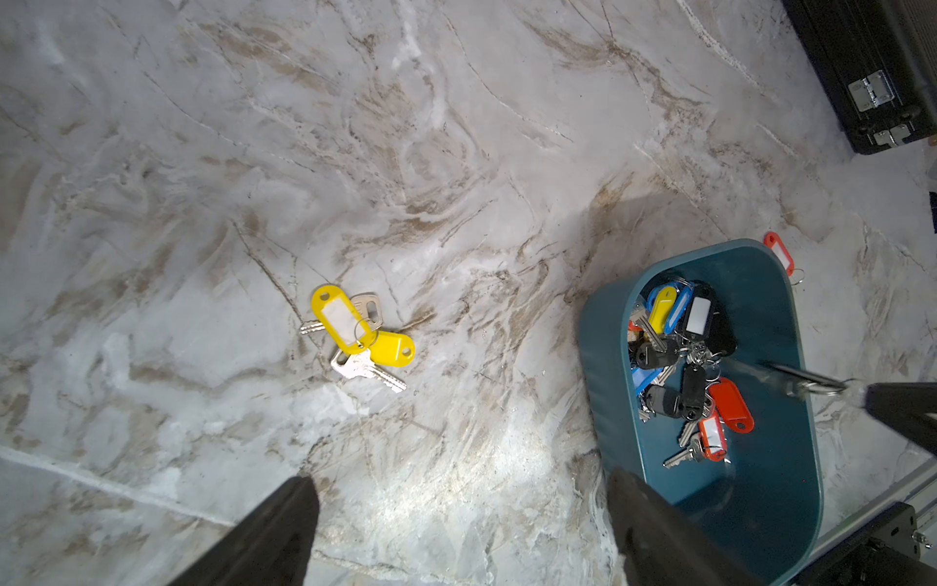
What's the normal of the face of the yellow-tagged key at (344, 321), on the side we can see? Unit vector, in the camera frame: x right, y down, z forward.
[0.21, -0.29, -0.93]
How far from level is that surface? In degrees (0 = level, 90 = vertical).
16°
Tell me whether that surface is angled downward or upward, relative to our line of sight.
up
